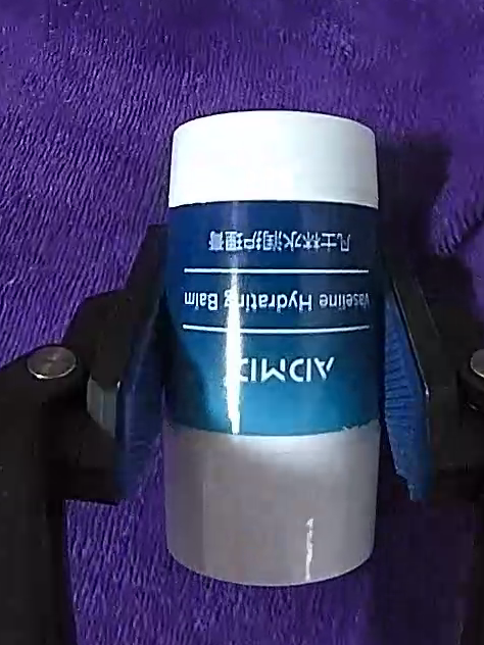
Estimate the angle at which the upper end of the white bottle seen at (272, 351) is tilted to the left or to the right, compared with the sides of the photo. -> 2° right
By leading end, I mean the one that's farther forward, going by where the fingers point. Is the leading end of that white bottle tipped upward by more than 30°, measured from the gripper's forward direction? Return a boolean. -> True
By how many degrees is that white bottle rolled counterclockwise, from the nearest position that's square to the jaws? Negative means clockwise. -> -2
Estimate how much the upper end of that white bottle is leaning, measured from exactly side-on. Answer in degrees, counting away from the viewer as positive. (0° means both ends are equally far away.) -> -4
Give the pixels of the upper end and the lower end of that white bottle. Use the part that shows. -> (278, 112) and (265, 585)
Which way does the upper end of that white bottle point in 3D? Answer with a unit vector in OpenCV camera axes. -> [0.03, -1.00, -0.02]
